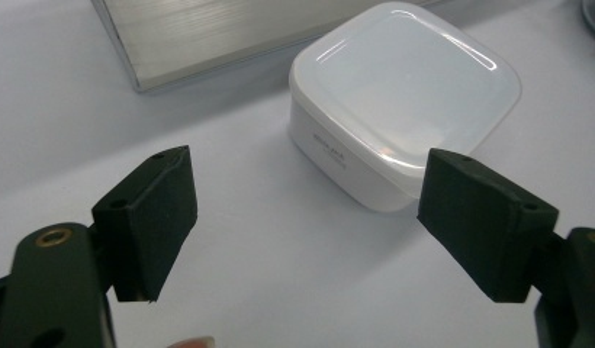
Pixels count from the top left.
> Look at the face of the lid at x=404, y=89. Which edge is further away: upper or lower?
The upper edge.
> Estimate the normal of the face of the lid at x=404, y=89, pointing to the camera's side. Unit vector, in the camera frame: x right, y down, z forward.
x=0.09, y=-0.46, z=-0.89
